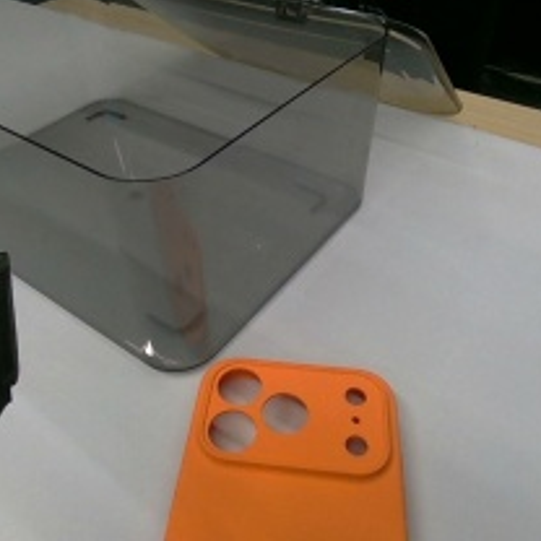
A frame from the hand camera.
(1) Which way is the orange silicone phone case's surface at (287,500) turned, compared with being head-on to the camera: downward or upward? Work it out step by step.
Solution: Normal (right, down, forward): x=-0.02, y=-0.70, z=-0.71
Result: up
